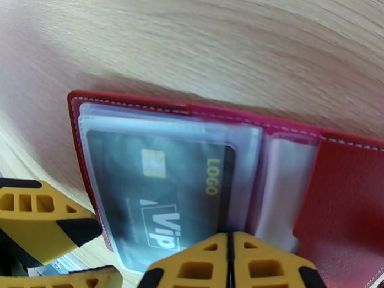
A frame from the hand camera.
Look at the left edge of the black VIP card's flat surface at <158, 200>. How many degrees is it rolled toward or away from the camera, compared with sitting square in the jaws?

Away by 3 deg

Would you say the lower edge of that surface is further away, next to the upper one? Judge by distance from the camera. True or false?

True

